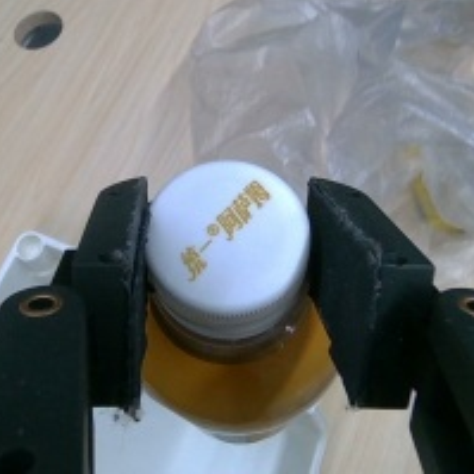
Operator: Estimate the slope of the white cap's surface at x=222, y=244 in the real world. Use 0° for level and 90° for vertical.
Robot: 4°
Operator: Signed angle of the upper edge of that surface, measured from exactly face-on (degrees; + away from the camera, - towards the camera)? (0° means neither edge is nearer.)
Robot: 17
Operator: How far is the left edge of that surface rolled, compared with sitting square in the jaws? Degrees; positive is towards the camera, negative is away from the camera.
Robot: -4
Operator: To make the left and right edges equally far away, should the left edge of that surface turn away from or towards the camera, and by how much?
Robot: 0°
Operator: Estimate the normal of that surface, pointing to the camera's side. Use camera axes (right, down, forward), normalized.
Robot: [0.03, -0.31, -0.95]
